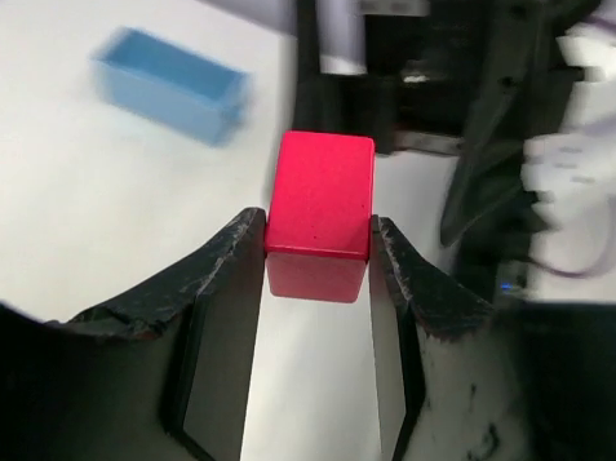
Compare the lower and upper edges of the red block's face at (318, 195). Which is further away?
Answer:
Upper
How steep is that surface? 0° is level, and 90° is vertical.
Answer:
10 degrees
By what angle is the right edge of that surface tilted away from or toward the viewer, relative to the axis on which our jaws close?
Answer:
4 degrees away
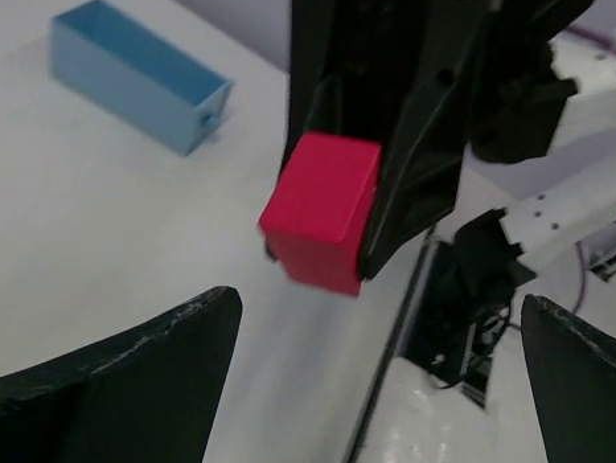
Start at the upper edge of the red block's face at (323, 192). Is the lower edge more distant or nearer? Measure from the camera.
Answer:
Nearer
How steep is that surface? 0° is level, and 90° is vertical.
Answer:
38 degrees
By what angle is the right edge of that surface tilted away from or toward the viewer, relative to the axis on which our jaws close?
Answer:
6 degrees toward
